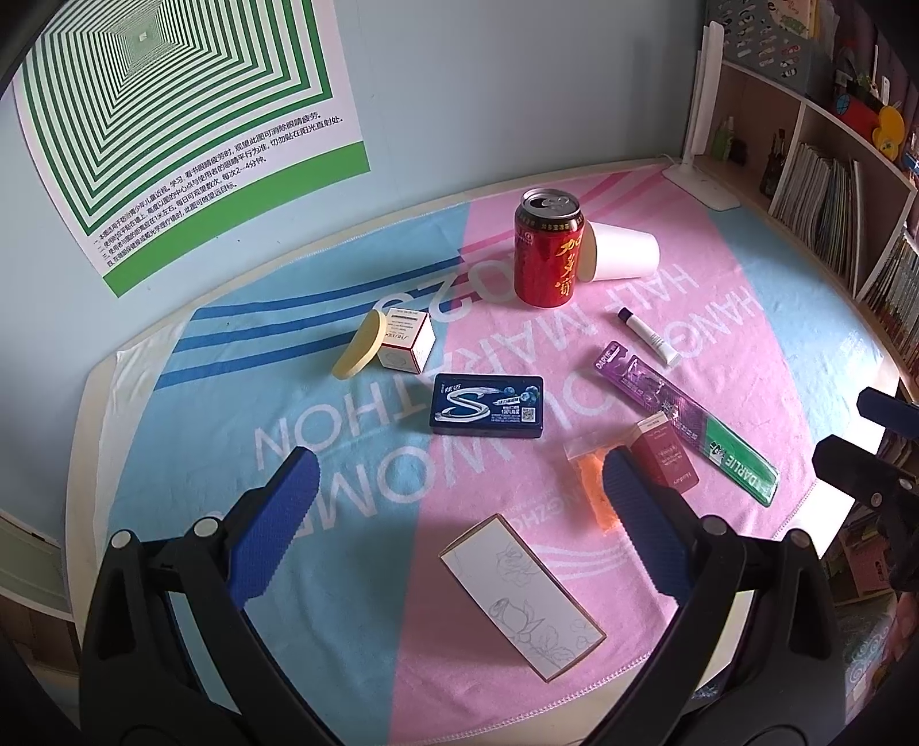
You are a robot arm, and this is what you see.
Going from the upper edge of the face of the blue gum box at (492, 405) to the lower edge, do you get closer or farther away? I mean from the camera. closer
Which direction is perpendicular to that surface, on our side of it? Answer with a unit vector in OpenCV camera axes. x=-0.10, y=-0.52, z=-0.85
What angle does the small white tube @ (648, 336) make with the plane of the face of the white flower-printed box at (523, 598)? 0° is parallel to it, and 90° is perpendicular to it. 4°
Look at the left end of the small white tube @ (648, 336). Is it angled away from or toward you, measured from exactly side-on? away from me
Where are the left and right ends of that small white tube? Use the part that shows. (619, 310) and (677, 362)
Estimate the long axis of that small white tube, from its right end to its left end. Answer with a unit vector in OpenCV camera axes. x=-0.58, y=-0.69, z=0.44
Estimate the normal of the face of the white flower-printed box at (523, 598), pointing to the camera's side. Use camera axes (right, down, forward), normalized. x=-0.10, y=-0.54, z=-0.84
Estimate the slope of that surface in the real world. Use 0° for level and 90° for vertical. 0°
